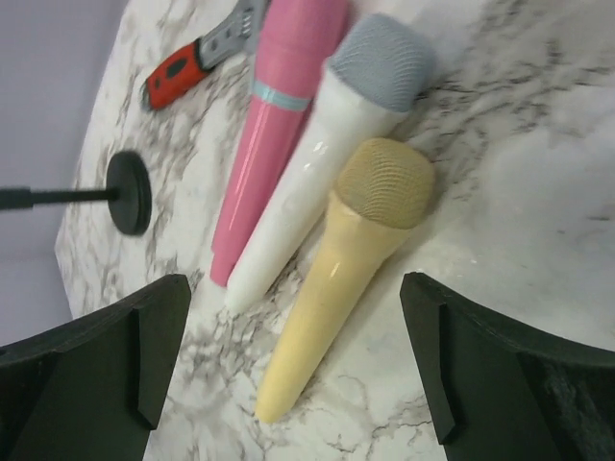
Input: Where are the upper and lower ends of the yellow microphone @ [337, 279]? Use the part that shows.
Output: [405, 144] and [264, 422]
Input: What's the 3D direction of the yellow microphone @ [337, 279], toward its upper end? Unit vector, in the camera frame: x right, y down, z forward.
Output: (0.31, -0.76, -0.57)
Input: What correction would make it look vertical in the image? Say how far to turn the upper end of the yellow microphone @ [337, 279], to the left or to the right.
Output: Turn it to the left by 27°.
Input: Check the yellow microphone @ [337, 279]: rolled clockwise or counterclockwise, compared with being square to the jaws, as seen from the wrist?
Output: Clockwise.
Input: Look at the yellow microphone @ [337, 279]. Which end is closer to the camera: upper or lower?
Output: The upper end.
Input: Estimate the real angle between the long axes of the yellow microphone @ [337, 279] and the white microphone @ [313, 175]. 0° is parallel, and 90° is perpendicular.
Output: 12°.
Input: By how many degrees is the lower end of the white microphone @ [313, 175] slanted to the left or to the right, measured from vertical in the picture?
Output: To the left by 31°.
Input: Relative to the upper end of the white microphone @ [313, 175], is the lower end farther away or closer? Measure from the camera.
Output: Farther away.
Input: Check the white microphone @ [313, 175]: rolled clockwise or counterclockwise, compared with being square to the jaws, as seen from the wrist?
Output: Clockwise.
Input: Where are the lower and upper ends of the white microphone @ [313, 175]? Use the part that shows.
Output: [231, 311] and [405, 24]
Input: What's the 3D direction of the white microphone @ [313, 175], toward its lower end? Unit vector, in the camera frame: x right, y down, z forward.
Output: (-0.42, 0.62, 0.66)
